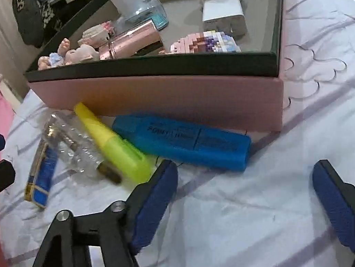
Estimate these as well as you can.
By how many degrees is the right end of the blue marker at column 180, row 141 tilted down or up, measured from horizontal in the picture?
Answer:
14° down
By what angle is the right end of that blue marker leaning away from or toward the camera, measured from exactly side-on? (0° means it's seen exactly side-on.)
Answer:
31° toward the camera
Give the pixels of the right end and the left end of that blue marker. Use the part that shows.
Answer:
column 248, row 156 and column 113, row 122
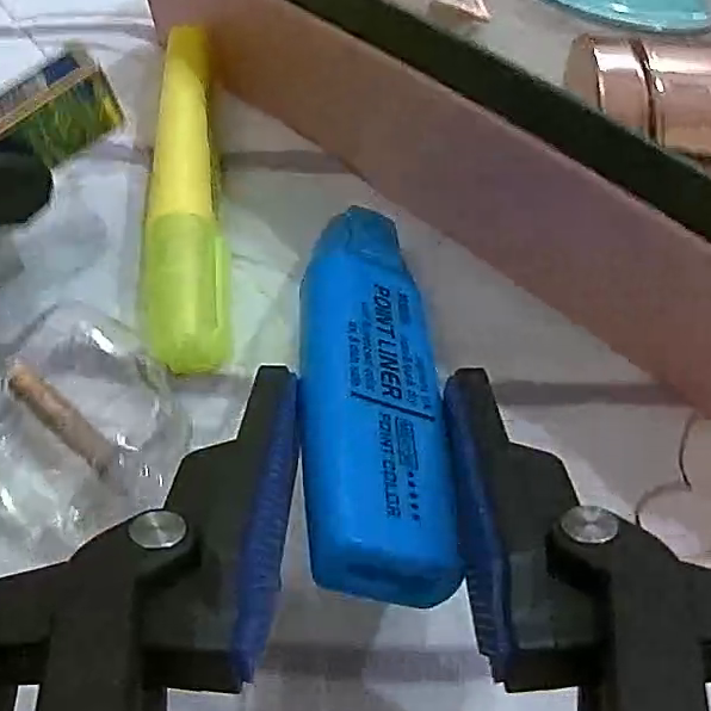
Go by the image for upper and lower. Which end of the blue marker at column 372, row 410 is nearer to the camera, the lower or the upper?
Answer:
The lower end
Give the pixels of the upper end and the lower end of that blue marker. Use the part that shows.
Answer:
column 355, row 208 and column 390, row 611
